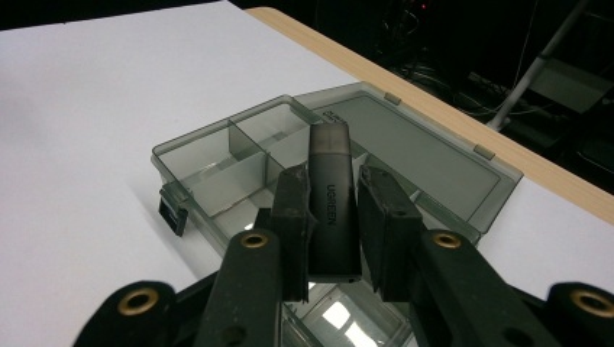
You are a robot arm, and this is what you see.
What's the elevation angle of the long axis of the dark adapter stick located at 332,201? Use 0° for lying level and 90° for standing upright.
21 deg.

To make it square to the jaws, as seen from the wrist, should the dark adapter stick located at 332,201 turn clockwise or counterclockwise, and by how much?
Turn it clockwise by 3 deg.

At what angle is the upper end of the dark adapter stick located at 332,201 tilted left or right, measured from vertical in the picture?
Left by 4 deg.

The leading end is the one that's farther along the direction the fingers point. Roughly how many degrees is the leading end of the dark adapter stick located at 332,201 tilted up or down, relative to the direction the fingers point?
Up by 50 deg.

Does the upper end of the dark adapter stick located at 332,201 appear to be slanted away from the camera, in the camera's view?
Yes.

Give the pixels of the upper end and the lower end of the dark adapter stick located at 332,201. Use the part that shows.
326,124 and 338,282

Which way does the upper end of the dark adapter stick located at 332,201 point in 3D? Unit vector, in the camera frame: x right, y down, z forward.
x=-0.04, y=-0.93, z=0.37

